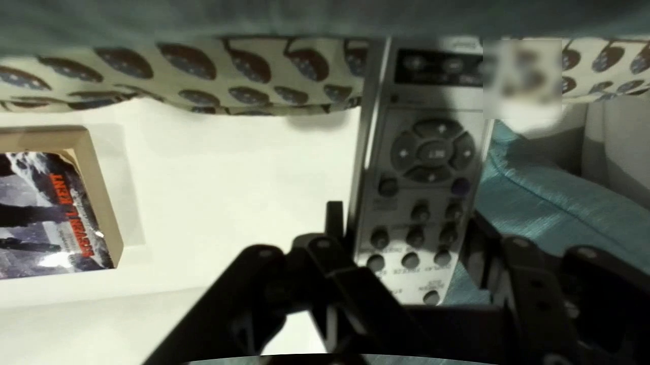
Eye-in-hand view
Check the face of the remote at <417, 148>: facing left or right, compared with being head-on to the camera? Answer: right
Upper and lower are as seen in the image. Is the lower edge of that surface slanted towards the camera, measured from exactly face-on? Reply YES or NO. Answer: NO
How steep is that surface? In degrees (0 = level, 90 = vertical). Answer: 12 degrees
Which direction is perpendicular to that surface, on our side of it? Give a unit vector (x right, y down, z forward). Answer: [0.18, 0.39, -0.90]
